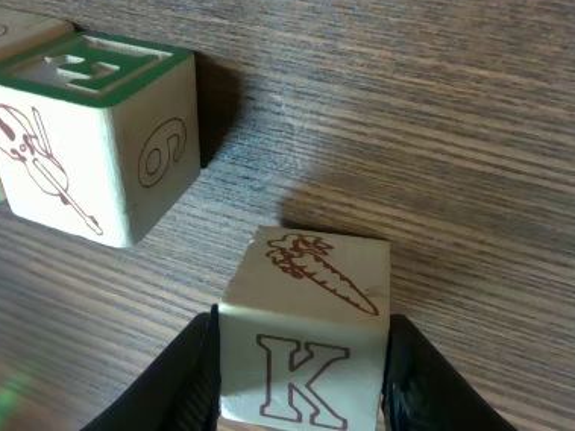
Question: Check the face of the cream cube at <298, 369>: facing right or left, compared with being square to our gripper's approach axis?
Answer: left

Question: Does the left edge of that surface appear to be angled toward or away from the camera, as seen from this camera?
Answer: away

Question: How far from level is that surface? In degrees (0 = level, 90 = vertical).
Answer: 14°

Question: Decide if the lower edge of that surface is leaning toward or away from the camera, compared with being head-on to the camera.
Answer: away

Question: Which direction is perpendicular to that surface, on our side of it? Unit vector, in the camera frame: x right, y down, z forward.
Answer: [-0.18, 0.47, -0.86]

